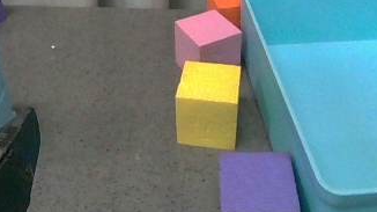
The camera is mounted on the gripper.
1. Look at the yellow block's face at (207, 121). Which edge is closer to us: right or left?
right
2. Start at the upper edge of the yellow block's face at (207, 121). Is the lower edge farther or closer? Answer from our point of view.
farther
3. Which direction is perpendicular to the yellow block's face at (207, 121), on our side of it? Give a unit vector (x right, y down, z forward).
[-0.16, 0.67, -0.72]
